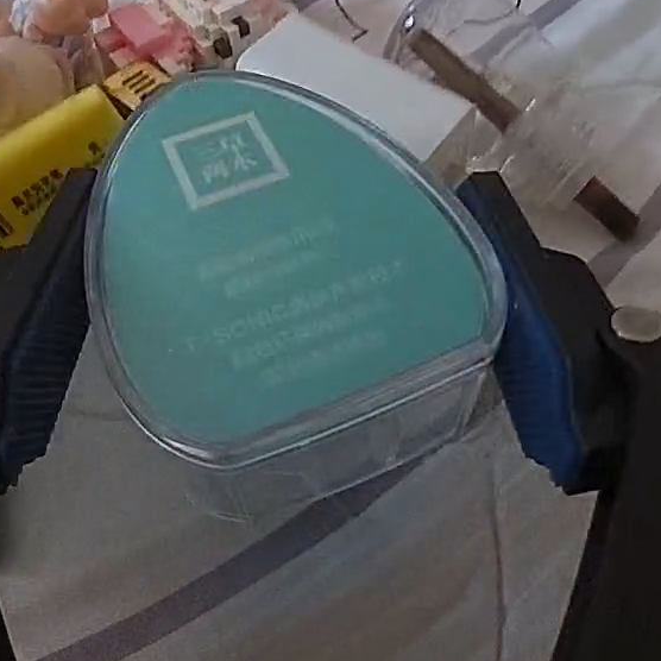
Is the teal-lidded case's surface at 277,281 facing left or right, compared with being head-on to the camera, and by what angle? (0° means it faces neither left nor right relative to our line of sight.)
Left by 4 deg
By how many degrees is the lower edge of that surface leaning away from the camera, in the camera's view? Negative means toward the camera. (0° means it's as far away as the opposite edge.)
-29
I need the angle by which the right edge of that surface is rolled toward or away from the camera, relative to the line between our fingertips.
Toward by 3 deg
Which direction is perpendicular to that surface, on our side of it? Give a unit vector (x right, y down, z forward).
x=0.00, y=-0.43, z=-0.90
